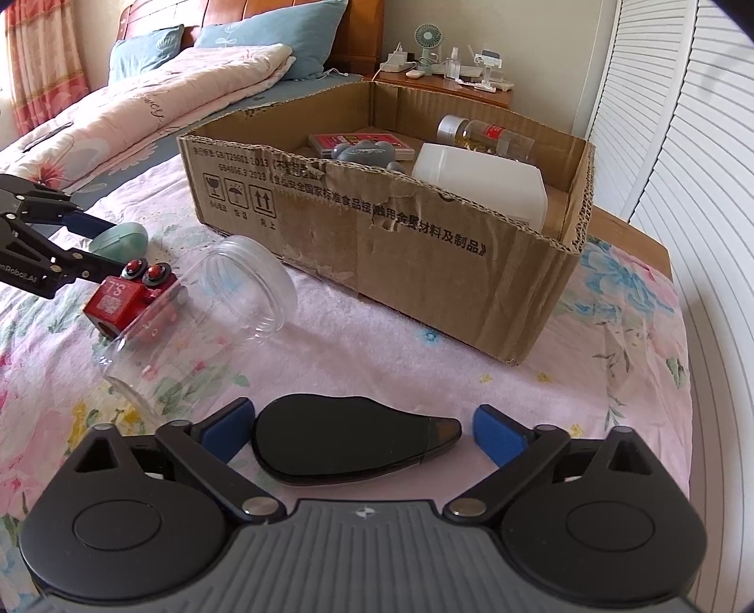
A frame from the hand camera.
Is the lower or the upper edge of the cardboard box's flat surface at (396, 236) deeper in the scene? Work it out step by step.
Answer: Normal (right, down, forward): x=-0.52, y=0.59, z=-0.62
Result: Lower
